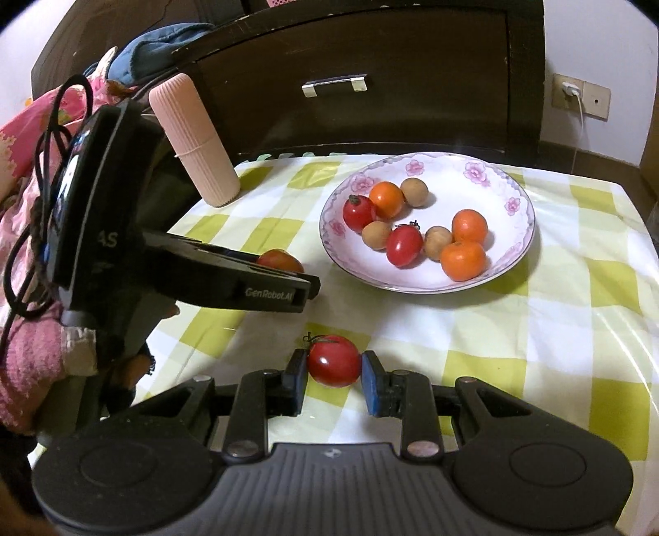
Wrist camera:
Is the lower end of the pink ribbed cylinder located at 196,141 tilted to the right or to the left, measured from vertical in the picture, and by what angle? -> right by 27 degrees
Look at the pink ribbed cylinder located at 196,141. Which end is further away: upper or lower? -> lower
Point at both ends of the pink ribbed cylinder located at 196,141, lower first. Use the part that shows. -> 228,203 and 166,80
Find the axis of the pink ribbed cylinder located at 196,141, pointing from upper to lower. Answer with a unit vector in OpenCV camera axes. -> (0.25, 0.67, 0.70)
